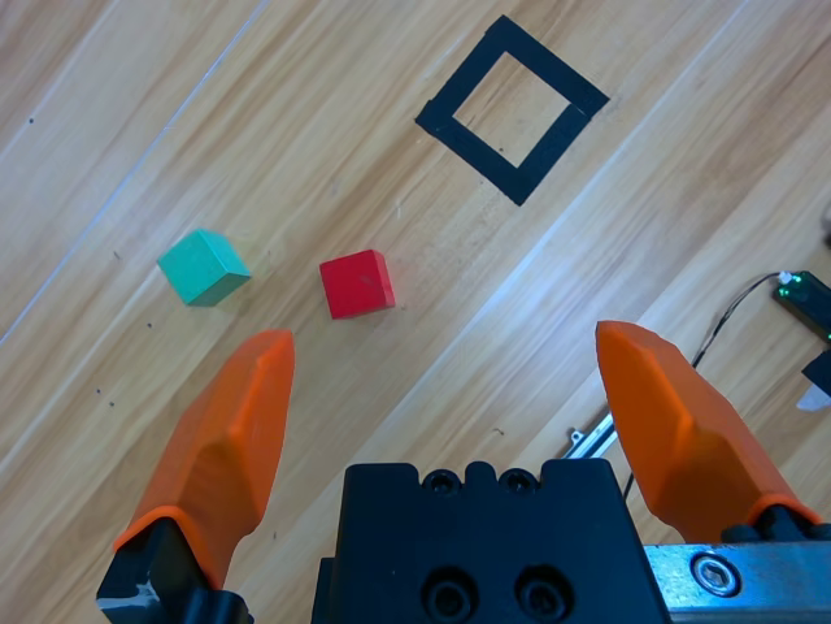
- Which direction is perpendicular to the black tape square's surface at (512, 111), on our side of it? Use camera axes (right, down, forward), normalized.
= (-0.10, -0.01, -0.99)
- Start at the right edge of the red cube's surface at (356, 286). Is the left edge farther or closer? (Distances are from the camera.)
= Farther
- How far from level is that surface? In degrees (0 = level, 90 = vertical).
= 1 deg
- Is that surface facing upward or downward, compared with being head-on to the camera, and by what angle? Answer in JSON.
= {"direction": "up", "degrees": 3}
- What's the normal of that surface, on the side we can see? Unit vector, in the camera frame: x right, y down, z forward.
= (-0.11, 0.00, -0.99)
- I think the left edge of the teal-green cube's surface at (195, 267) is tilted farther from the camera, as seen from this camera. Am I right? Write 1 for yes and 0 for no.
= 1
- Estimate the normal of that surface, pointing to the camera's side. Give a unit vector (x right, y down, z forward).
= (-0.10, -0.02, -0.99)
